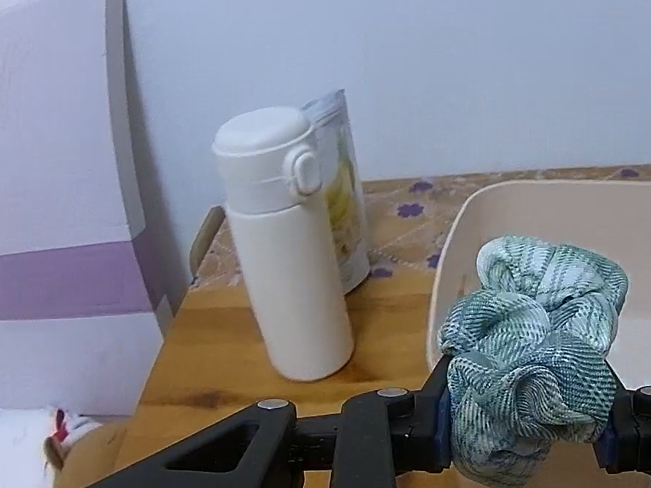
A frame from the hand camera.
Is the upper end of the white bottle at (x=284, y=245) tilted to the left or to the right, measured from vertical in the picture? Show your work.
Ends: upper (x=258, y=109); lower (x=319, y=378)
Result: Left
